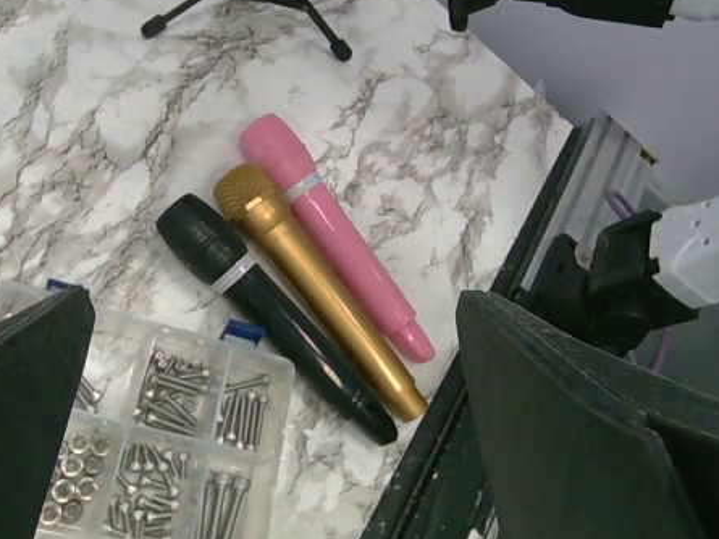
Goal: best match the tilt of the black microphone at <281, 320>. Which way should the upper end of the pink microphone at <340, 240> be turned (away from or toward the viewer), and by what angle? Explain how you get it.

Ends: upper <256, 119>; lower <424, 362>
Axis, lower to upper (right, down, forward): (-0.56, -0.82, -0.10)
Other ends: upper <171, 205>; lower <395, 439>
Other axis, lower to upper: (-0.66, -0.72, -0.21)
Result: Turn it toward the viewer by 6 degrees

